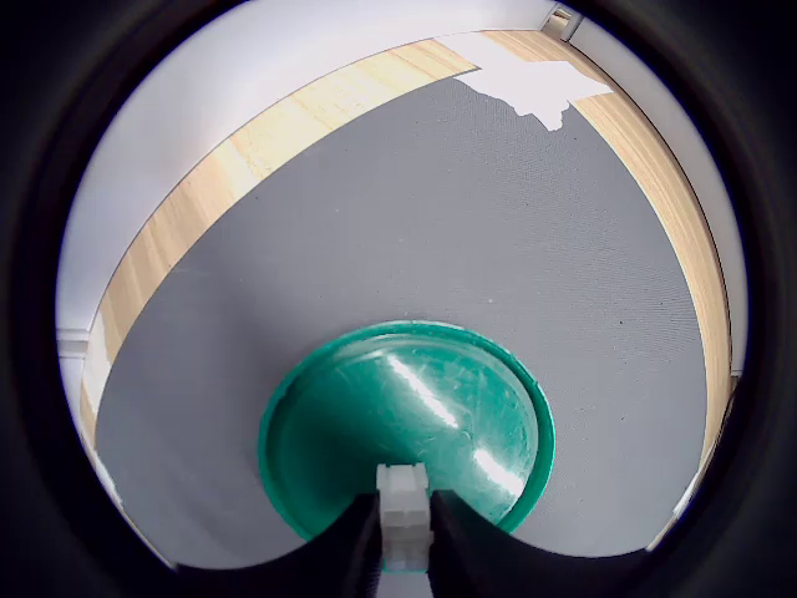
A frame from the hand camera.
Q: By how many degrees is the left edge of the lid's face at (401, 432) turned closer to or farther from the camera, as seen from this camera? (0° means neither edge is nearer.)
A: closer to the camera by 4°
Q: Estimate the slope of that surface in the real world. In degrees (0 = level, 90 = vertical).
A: 1°
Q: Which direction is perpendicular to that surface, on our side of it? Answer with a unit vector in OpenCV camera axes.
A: (0.05, -0.10, -0.99)
